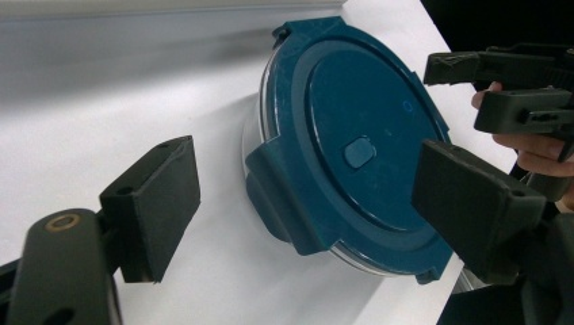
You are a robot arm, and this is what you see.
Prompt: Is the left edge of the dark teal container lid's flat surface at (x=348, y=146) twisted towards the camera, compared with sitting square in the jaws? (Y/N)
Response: Y

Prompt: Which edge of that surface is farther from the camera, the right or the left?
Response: The right edge

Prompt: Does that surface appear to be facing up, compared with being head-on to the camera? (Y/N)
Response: Y

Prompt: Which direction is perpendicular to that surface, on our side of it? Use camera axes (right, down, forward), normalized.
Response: [0.52, -0.32, -0.79]

